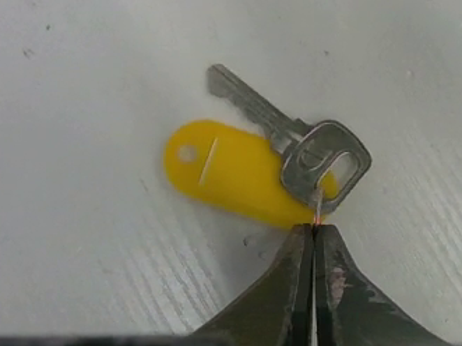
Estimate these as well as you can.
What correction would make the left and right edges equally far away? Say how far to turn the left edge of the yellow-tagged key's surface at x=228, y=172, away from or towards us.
turn it towards us by 7 degrees

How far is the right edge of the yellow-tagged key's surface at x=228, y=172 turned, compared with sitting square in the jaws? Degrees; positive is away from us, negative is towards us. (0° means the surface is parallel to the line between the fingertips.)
3

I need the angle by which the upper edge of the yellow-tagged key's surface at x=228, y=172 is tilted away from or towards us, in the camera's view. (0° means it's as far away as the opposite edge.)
away from us by 4 degrees

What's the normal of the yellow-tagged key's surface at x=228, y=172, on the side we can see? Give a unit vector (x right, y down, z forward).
[-0.12, -0.06, -0.99]

